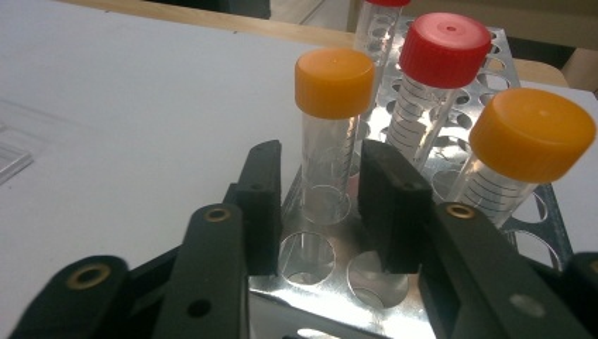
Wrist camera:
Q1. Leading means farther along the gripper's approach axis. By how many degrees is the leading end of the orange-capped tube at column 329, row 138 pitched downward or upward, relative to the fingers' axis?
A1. Down by 62°

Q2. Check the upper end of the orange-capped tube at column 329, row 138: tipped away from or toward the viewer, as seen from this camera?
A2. Toward

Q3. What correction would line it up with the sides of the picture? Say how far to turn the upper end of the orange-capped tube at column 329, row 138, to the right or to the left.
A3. Turn it left by 5°

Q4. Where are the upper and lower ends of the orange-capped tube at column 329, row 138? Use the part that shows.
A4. column 337, row 48 and column 321, row 224

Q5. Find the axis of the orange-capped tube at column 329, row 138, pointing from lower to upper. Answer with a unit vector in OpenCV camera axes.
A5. x=0.00, y=-0.70, z=-0.72

